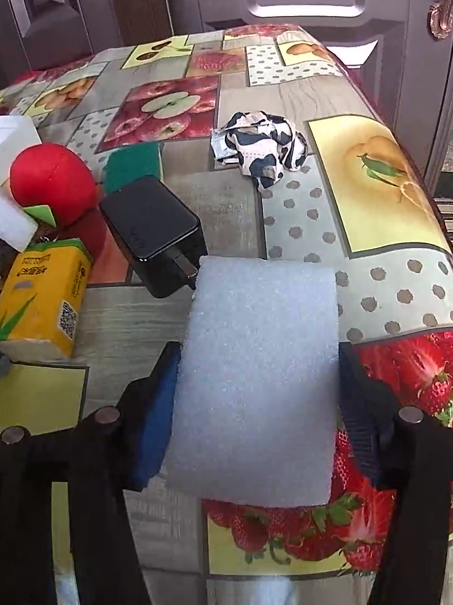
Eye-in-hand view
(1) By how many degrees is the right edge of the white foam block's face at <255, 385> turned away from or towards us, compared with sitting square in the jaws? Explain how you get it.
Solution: Normal (right, down, forward): [-0.11, -0.46, -0.88]
Line between the fingertips: [1.00, 0.01, -0.09]
Result: towards by 2 degrees
